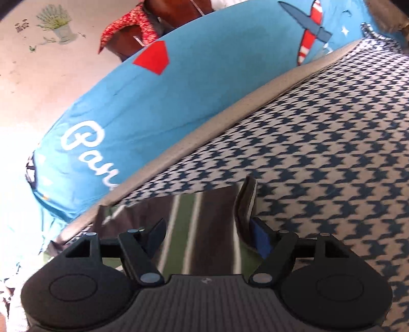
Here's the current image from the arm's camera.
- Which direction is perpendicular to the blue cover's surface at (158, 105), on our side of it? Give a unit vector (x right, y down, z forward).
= (0.13, 0.27, -0.95)
